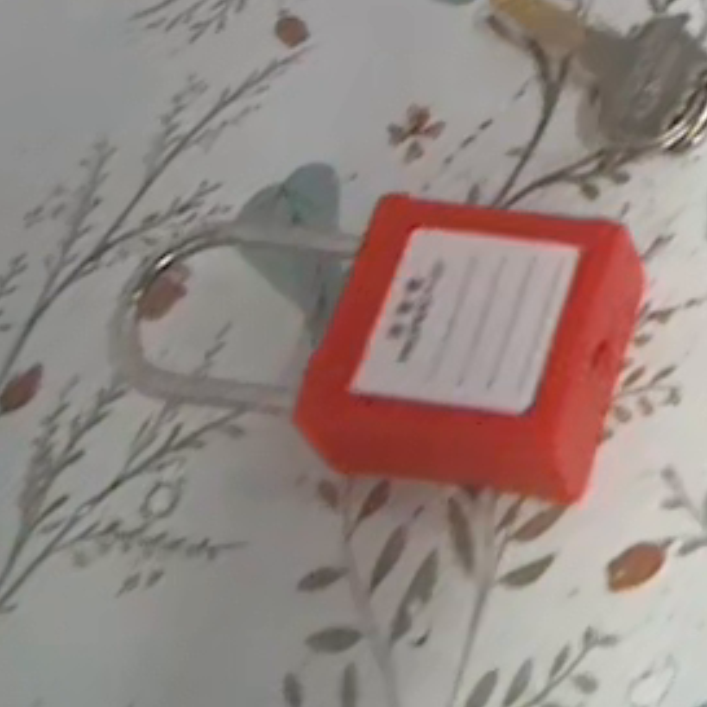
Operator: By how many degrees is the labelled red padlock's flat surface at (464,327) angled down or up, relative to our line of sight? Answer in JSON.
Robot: {"direction": "up", "degrees": 26}
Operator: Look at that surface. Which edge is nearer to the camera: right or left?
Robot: The right edge
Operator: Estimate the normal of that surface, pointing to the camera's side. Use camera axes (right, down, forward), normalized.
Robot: [-0.31, -0.42, -0.85]
